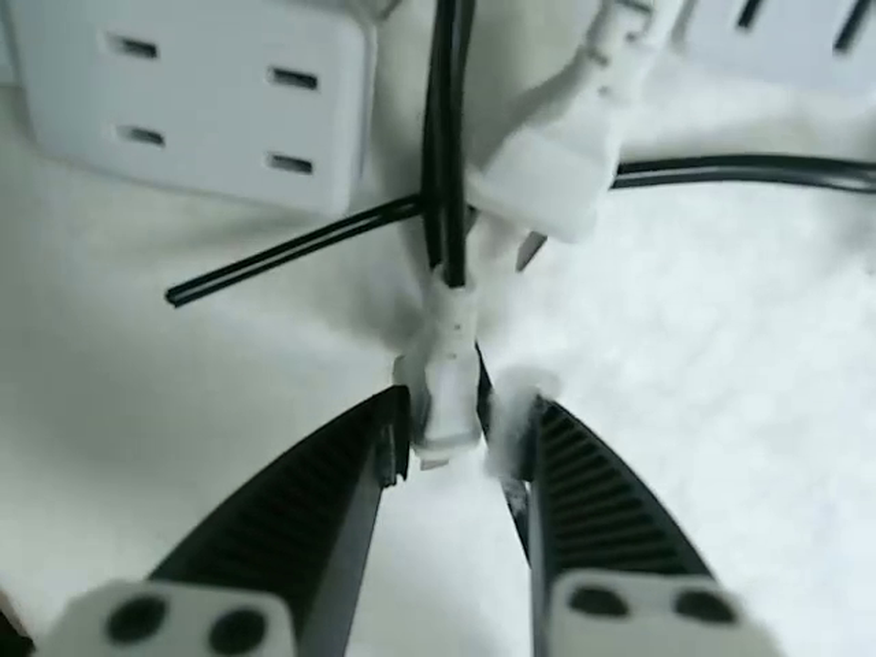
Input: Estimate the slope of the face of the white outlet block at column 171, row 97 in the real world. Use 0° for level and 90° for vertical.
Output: 3 degrees
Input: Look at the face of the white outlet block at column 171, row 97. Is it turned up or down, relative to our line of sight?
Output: down
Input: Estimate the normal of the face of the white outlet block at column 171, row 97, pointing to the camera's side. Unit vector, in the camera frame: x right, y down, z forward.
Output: [-0.06, 0.56, -0.83]
